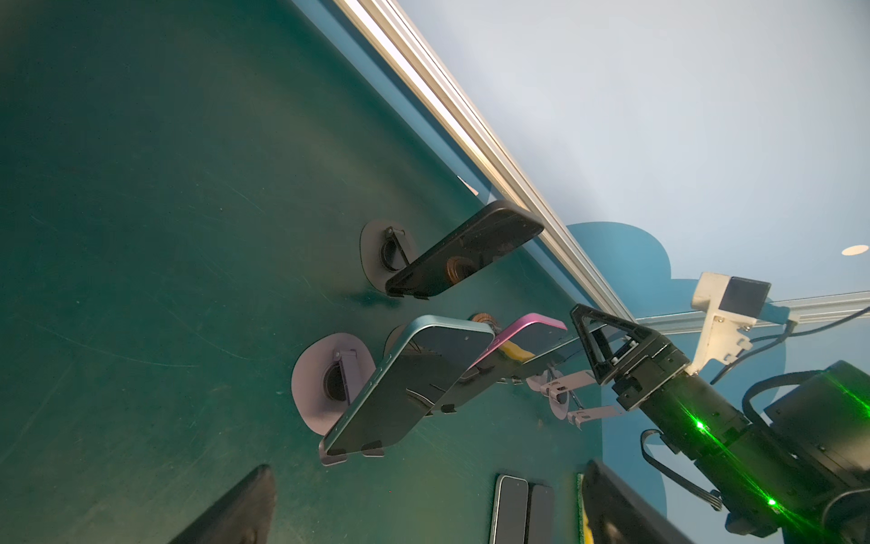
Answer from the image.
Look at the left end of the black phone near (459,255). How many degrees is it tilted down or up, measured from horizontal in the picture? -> down by 32 degrees
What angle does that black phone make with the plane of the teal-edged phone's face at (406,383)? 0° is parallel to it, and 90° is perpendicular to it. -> 22 degrees
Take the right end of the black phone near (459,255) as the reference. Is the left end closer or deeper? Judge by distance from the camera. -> deeper
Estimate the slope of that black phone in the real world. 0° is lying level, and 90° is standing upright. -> 77 degrees
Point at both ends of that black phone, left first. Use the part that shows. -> (390,299) and (535,207)
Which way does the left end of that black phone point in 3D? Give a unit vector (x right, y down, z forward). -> [-0.72, 0.41, 0.56]
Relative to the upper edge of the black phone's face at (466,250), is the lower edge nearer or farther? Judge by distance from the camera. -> farther
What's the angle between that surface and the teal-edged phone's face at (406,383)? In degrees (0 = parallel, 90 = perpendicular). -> 23 degrees
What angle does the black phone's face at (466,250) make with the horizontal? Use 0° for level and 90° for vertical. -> 77 degrees
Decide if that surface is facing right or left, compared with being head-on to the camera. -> right
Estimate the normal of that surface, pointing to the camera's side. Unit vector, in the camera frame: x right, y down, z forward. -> [0.19, 0.89, -0.42]
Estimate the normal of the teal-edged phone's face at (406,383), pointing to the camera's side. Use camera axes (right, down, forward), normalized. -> [0.38, 0.64, -0.67]
